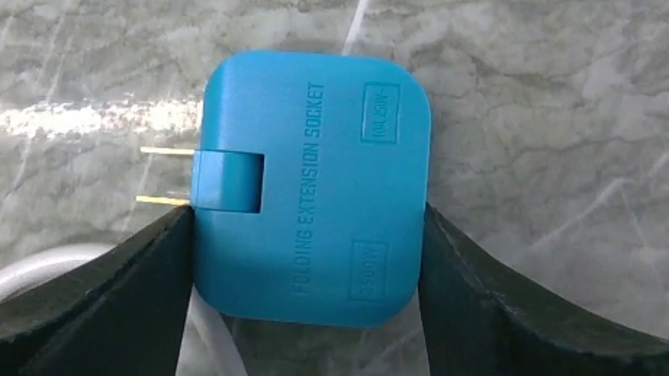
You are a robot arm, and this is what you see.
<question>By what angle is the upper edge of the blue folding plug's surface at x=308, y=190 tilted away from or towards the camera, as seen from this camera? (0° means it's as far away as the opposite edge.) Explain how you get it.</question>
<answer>Normal (right, down, forward): x=-0.02, y=0.00, z=-1.00
Result: Towards by 1°.</answer>
